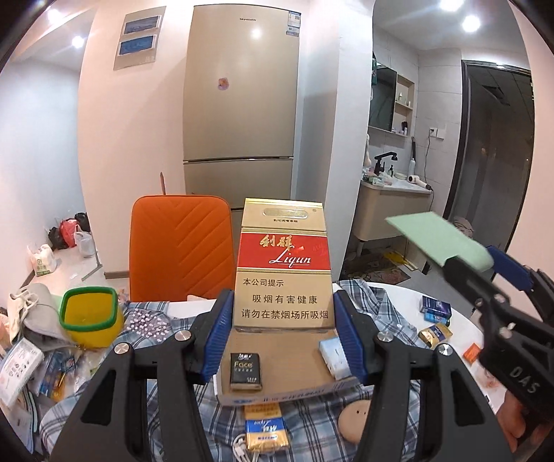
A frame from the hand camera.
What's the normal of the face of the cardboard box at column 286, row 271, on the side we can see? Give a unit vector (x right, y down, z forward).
[0.05, -0.58, -0.81]
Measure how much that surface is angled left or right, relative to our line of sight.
5° right.
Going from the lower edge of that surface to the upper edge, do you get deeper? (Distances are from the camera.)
Yep.
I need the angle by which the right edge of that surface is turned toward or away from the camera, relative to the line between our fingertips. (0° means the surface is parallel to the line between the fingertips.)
3° away from the camera.
